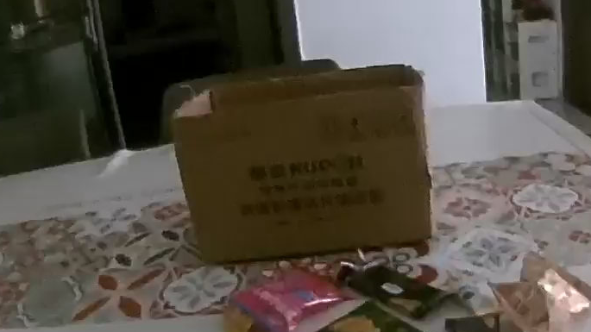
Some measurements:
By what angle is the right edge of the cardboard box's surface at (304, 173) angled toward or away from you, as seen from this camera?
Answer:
toward by 6 deg
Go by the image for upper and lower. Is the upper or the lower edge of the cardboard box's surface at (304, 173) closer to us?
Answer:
upper
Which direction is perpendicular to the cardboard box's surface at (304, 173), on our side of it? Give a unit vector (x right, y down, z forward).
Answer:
(-0.11, 0.35, -0.93)
